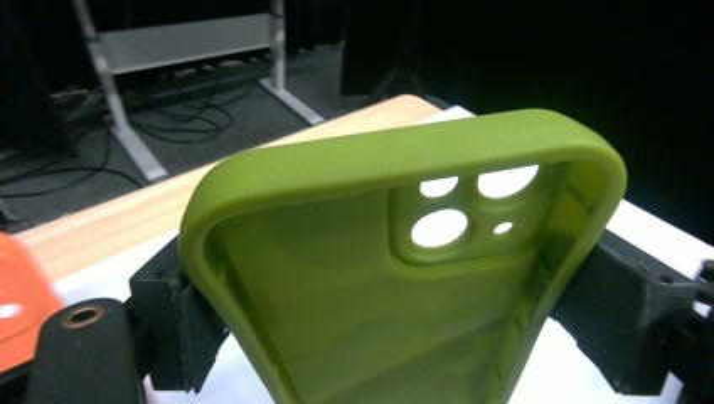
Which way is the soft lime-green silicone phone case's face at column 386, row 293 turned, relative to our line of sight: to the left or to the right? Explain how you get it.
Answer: Normal (right, down, forward): (0.15, 0.55, -0.82)
Result: right
